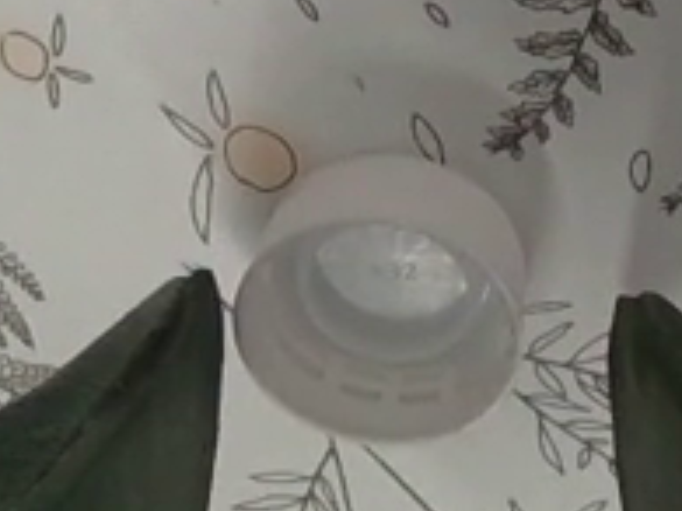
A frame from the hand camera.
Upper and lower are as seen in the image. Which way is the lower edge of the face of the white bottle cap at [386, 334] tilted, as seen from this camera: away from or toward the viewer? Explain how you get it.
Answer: Normal (right, down, forward): [-0.14, 0.22, -0.97]
Result: away
